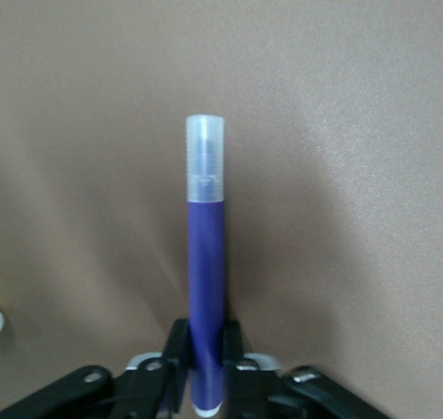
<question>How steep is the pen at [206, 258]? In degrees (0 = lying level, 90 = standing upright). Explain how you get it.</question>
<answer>Ends: upper [205, 115]; lower [207, 416]
Axis, lower to upper (right, down, forward): x=0.00, y=-1.00, z=-0.07
Up: x=-0.18, y=0.12, z=-0.98
Result: 3 degrees</answer>
